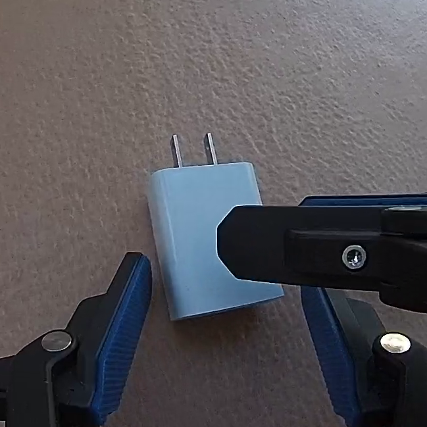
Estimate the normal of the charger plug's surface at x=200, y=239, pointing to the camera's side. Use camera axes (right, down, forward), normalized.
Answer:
x=0.20, y=-0.26, z=-0.94
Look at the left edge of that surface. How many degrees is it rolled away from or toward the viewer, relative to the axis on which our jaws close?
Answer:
Toward by 13°
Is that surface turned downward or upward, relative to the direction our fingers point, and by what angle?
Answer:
Up by 39°
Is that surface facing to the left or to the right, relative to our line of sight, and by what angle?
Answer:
Right by 10°
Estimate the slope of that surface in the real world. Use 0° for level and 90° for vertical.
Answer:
5°
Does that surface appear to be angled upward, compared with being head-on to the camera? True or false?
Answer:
True
